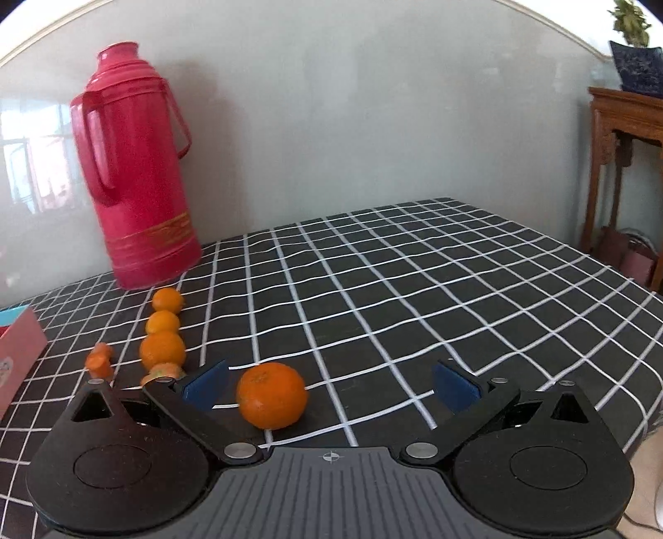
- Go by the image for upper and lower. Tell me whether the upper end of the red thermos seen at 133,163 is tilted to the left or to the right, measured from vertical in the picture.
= To the left.
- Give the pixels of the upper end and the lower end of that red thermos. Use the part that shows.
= 124,41 and 162,283
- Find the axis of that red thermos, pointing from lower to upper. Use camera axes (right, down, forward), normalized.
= x=-0.07, y=-0.91, z=-0.42
